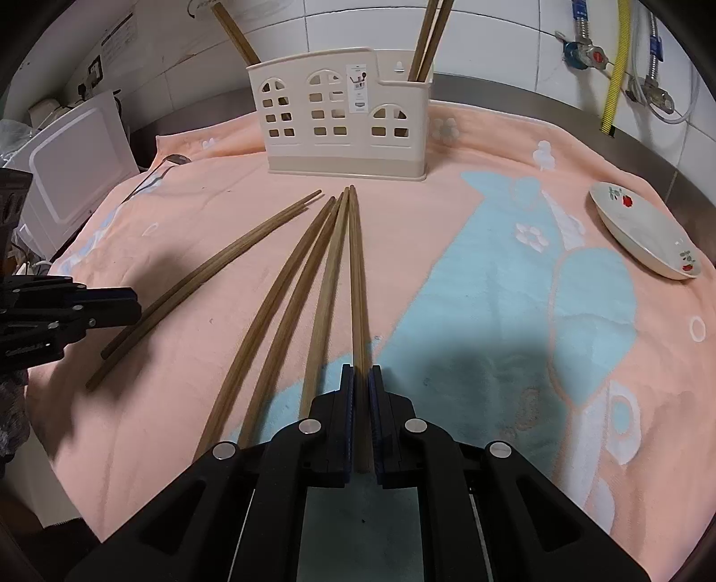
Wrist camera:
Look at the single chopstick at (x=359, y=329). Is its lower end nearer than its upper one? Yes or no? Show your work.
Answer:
Ends: lower (x=366, y=472); upper (x=353, y=186)
Axis, upper to lower (right, down, forward): (0.03, 0.73, -0.68)
Result: Yes
